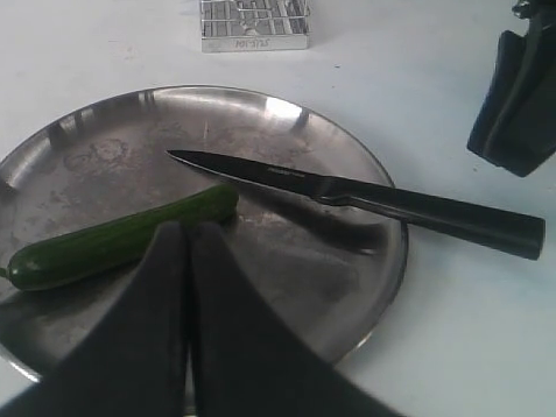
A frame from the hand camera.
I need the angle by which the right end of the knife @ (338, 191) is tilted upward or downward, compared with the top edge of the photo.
13 deg down.
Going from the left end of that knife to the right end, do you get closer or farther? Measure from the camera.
Closer.
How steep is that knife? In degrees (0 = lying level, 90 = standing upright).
13 deg.
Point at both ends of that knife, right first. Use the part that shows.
(544, 238) and (168, 152)
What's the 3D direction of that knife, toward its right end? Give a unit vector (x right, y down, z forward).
x=0.84, y=0.21, z=-0.50
